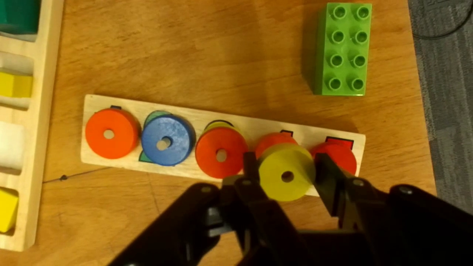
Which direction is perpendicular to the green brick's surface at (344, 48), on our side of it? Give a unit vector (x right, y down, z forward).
(0.01, 0.11, -0.99)
